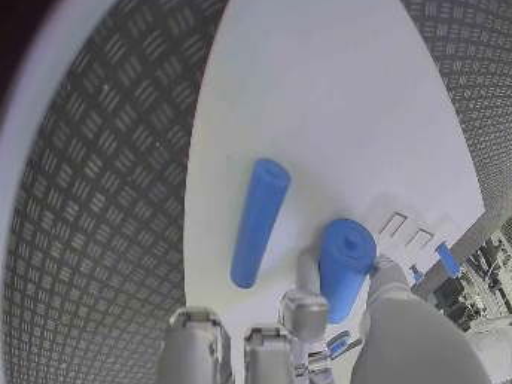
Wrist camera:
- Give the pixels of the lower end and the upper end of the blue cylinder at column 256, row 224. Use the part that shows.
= column 239, row 287 and column 278, row 164
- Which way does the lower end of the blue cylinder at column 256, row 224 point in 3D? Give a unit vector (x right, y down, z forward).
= x=-0.32, y=0.82, z=0.47
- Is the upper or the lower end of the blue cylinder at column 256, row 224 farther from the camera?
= The lower end.
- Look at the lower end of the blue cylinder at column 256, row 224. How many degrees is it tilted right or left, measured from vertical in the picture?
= Left by 18 degrees.
